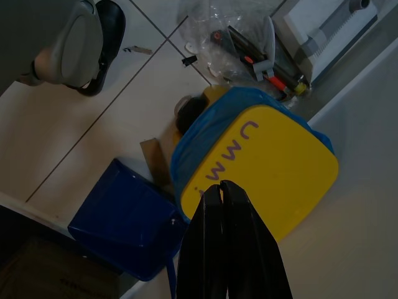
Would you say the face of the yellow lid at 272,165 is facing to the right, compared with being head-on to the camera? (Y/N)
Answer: Y
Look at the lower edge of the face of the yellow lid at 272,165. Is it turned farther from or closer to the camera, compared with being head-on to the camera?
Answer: Farther
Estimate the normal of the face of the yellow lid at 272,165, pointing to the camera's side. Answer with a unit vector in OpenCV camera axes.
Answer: [0.15, 0.41, -0.90]
